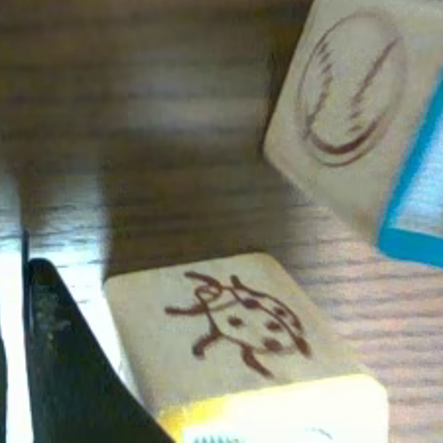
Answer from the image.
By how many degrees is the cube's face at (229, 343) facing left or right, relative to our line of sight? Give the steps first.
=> Normal (right, down, forward): x=-0.02, y=-0.87, z=-0.48
Result: 0°
